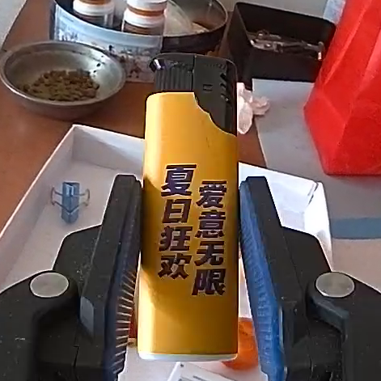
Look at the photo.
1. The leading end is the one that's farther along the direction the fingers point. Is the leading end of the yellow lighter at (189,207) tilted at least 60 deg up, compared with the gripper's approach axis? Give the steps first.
Ends: upper (191,54); lower (188,358)
Axis, lower to upper (right, down, forward): [0.01, -0.98, 0.21]
Fingers: [-0.02, -0.48, 0.88]
Result: no
